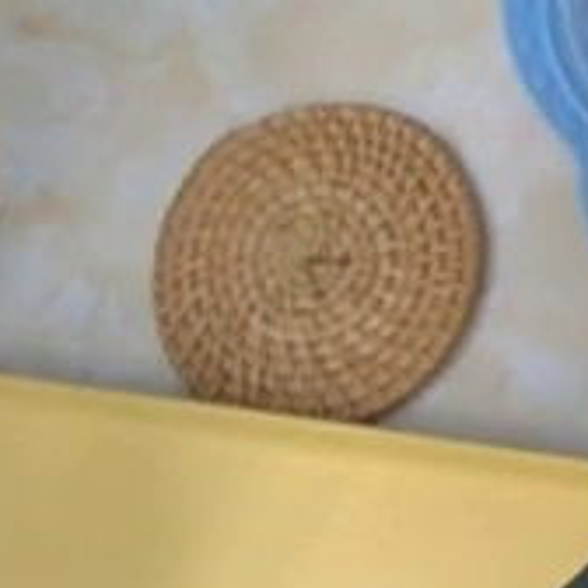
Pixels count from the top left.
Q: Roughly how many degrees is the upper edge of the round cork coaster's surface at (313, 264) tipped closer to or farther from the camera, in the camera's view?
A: Farther by 17 degrees
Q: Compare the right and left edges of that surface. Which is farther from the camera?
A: Left
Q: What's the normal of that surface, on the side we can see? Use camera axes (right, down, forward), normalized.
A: [-0.47, -0.24, -0.85]
